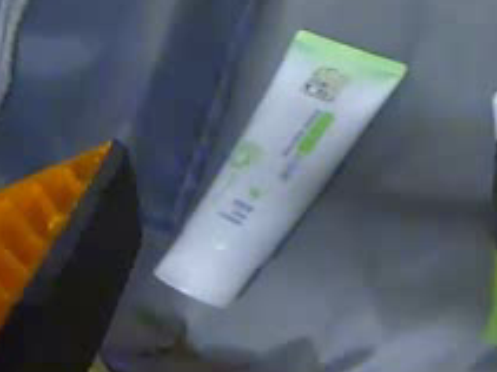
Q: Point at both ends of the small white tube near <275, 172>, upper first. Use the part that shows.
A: <355, 43> and <190, 297>
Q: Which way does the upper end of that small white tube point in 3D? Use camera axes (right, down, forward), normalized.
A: [0.48, -0.87, -0.10]
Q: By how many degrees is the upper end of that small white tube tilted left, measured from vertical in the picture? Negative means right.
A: -33
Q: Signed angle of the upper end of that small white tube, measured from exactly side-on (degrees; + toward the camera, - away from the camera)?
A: 4
